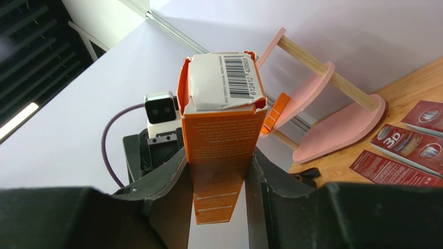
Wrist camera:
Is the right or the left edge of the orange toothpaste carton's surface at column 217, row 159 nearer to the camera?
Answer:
the left edge
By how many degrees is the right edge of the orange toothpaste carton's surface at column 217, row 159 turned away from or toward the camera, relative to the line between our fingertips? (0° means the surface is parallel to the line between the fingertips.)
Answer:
away from the camera by 5 deg
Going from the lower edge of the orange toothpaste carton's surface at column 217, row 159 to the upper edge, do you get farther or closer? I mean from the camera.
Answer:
closer
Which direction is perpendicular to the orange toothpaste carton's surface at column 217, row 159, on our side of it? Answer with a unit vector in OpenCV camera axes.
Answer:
x=0.09, y=0.76, z=-0.65
